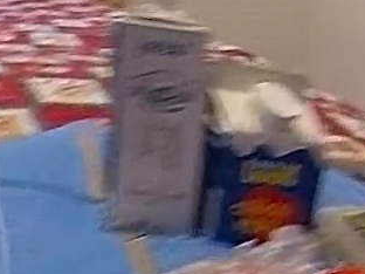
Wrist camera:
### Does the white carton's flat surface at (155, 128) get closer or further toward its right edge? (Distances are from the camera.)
further

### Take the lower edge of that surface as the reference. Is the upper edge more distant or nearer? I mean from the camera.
nearer

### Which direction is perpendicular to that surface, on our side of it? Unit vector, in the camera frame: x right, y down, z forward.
(0.24, 0.24, -0.94)

